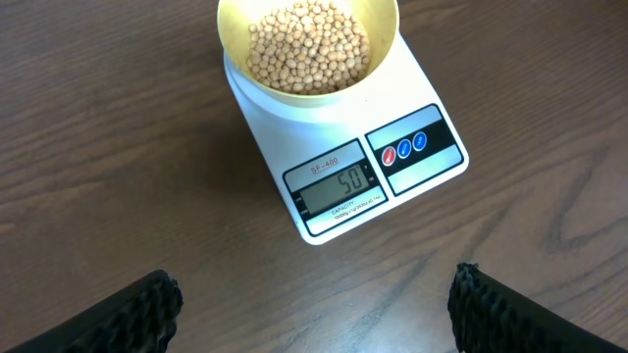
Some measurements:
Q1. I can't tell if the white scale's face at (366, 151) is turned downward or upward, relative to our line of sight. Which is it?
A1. Up.

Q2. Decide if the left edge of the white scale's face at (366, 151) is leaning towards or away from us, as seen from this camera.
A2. Towards.

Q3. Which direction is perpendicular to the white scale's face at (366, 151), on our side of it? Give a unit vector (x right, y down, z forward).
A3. (0.08, -0.13, -0.99)

